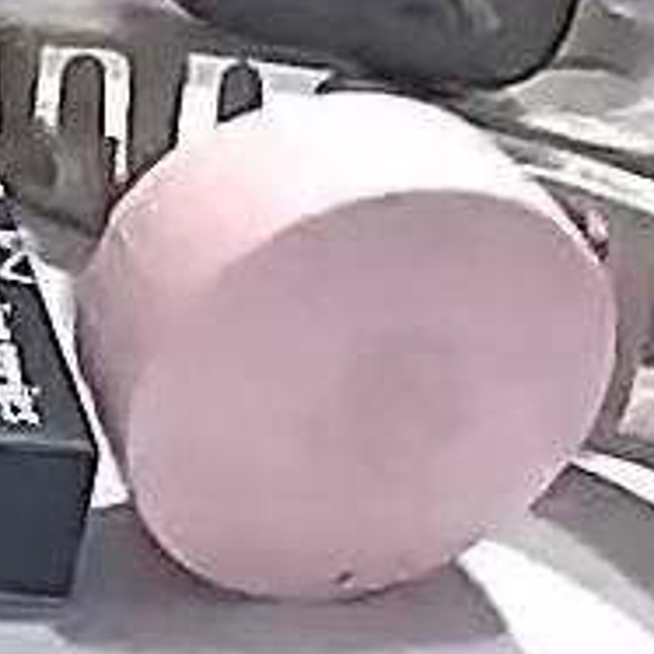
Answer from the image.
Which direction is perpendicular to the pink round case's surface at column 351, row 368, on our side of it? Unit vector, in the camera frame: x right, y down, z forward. (0.41, 0.49, -0.77)
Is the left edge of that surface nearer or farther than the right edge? Nearer
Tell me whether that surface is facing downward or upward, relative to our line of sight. Down
